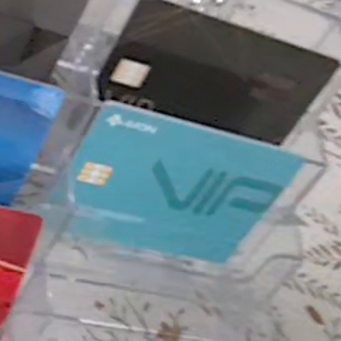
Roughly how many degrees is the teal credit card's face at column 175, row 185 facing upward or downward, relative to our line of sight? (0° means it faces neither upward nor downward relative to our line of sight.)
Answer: down by 45 deg
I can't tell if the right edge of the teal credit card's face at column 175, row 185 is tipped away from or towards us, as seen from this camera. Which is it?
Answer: away
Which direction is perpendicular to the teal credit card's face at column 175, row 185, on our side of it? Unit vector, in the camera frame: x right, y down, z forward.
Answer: (0.30, 0.66, -0.69)
